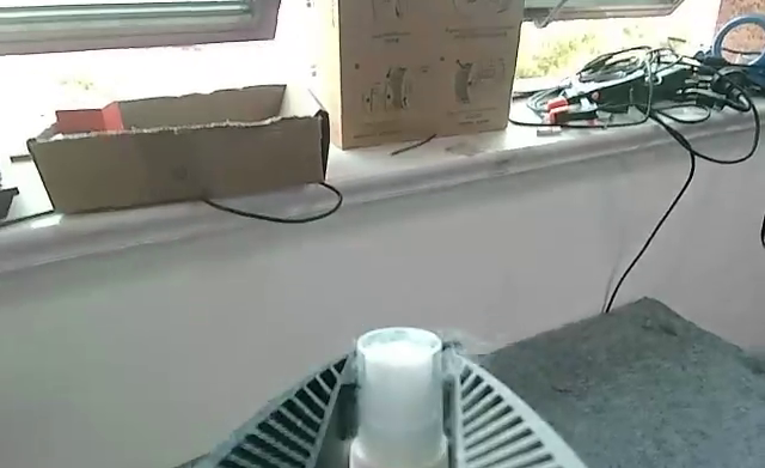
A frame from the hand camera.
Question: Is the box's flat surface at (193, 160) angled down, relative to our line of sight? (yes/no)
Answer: yes

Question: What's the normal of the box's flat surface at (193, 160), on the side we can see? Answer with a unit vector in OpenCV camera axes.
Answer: [0.23, 0.53, -0.82]

